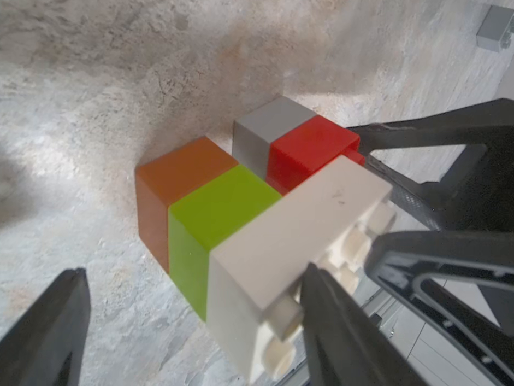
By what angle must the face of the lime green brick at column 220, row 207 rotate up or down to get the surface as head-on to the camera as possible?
Turn it 40° down
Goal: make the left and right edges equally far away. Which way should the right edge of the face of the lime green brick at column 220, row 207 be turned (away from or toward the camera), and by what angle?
Turn it 5° toward the camera
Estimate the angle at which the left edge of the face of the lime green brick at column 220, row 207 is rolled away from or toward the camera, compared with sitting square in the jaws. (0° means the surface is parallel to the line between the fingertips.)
2° toward
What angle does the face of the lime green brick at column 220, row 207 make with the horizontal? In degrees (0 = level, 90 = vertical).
86°
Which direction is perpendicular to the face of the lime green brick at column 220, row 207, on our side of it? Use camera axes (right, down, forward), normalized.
x=0.12, y=-0.67, z=-0.73
